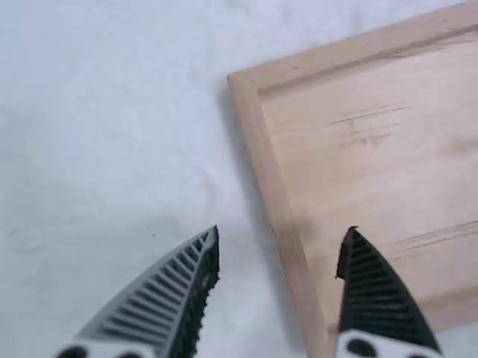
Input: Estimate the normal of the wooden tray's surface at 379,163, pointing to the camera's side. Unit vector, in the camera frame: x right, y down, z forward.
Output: [-0.02, -0.02, -1.00]
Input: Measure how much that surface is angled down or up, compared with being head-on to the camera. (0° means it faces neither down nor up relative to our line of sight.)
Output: Up by 4 deg
